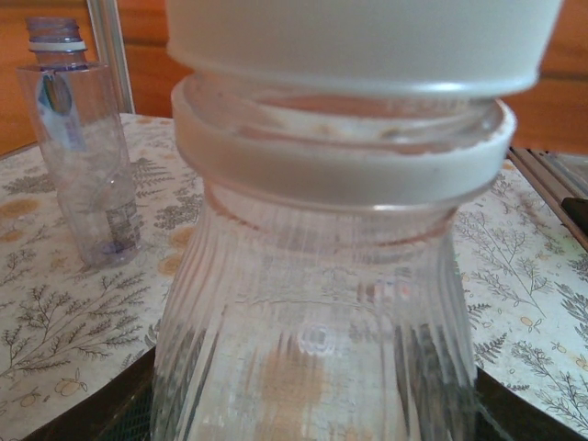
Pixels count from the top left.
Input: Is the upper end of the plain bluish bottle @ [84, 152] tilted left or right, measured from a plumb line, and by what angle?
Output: 1° right
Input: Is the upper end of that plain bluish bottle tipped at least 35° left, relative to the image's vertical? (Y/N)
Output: N
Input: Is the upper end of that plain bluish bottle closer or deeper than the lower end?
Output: closer
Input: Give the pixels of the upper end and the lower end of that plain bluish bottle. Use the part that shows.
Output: [51, 17] and [111, 266]
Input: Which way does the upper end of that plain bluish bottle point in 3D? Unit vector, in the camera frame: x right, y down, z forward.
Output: [0.03, -0.89, -0.46]
